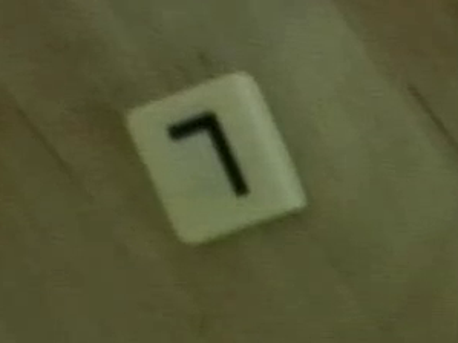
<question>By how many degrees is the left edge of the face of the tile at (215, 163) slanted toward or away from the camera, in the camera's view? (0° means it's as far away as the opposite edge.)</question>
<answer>30° away</answer>
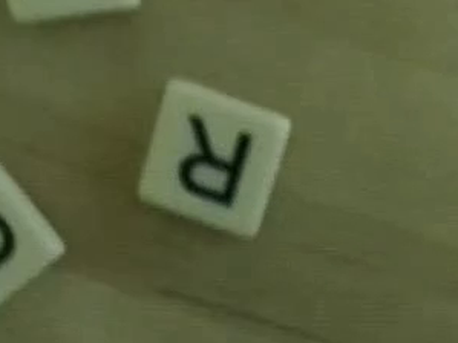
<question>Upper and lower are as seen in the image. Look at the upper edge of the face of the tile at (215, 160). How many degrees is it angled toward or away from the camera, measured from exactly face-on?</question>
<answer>8° toward</answer>
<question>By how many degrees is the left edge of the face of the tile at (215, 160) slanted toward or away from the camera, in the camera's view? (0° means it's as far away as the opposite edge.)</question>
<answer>13° away</answer>
